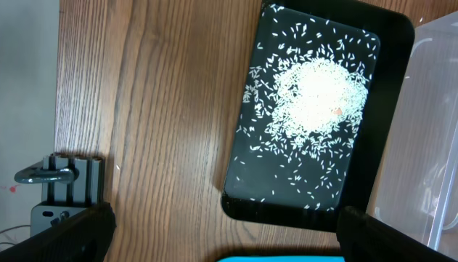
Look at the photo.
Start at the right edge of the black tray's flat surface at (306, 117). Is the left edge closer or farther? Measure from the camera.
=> Closer.
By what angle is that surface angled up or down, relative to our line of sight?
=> 5° down.
